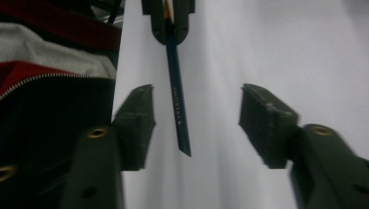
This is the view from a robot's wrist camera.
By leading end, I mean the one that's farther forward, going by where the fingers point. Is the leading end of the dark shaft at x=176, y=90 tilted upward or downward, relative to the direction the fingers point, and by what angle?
37° up
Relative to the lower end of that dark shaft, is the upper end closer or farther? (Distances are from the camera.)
Farther
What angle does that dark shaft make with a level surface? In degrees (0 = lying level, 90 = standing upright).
10°
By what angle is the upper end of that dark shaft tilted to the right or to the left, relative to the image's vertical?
7° left
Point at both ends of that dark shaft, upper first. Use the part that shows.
x=168, y=19 and x=185, y=156
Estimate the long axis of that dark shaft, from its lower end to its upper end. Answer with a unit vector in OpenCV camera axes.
x=-0.12, y=-0.82, z=0.56
